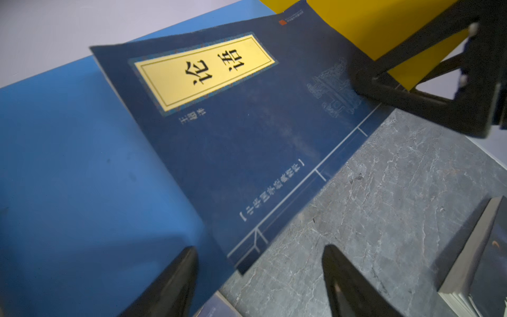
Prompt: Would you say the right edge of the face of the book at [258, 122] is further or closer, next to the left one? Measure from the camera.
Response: further

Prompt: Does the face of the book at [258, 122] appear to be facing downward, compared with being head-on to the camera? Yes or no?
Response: no

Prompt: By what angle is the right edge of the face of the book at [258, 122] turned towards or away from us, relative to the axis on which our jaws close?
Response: away from us by 14°

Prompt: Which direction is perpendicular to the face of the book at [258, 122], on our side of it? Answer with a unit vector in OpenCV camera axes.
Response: [0.23, -0.33, -0.91]

